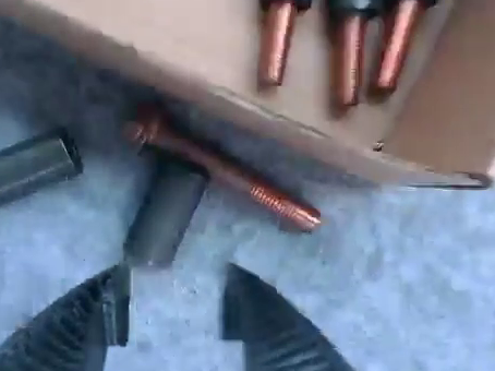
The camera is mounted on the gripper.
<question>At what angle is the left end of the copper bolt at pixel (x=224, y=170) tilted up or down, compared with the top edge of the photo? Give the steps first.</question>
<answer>Ends: left (x=132, y=116); right (x=318, y=225)
Result: up by 30 deg</answer>
